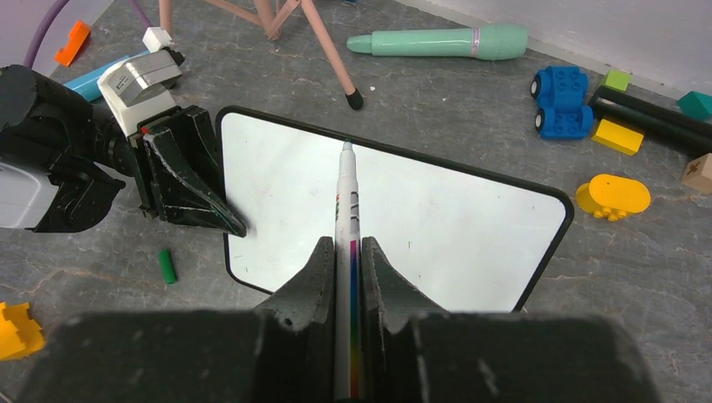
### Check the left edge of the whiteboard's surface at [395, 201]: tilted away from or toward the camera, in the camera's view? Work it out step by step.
Normal (right, down, forward): x=-0.29, y=0.48, z=-0.83
Result: away from the camera

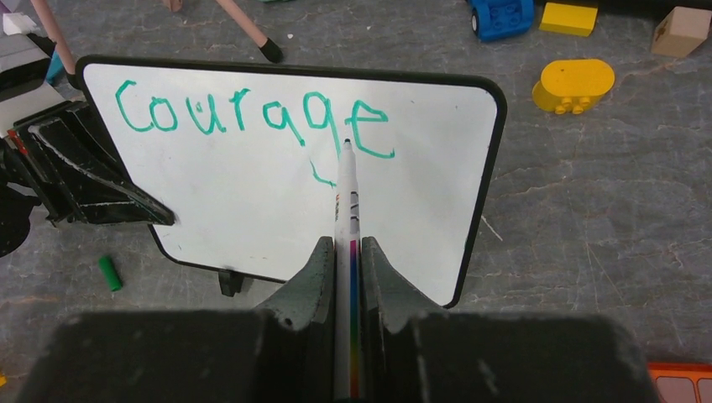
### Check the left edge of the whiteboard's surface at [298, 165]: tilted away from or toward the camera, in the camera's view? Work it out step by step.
Normal (right, down, forward): x=-0.21, y=0.59, z=-0.78
Result: away from the camera

